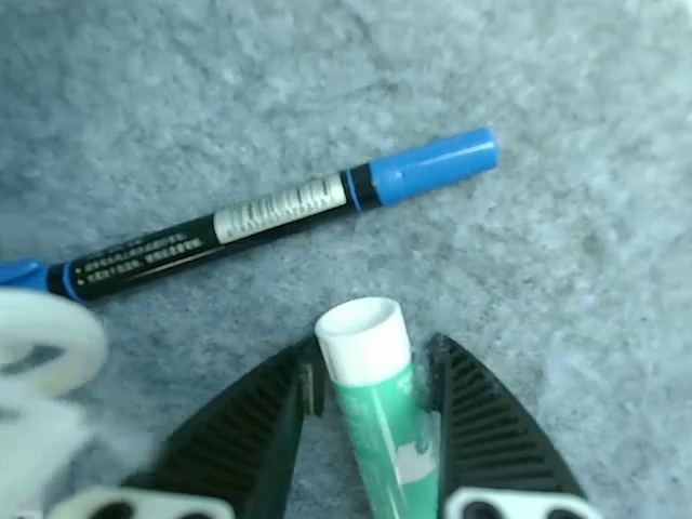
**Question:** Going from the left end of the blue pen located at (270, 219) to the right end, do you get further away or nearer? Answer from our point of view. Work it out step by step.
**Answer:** Ends: right (496, 145); left (8, 303)
Axis, left to right (right, down, forward): (0.95, -0.29, -0.11)
Result: nearer

